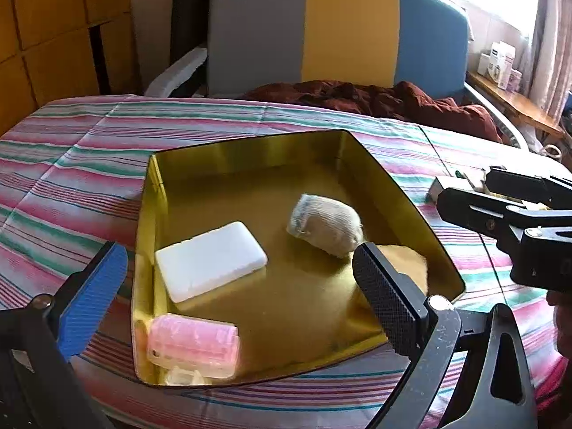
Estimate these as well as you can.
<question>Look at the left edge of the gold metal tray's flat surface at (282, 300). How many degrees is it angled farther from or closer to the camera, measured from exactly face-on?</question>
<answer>Closer to the camera by 7°.</answer>
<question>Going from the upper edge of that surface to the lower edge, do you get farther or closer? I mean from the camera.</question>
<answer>Closer.</answer>
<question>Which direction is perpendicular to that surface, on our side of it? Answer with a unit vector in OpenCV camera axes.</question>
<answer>x=0.10, y=-0.67, z=-0.74</answer>
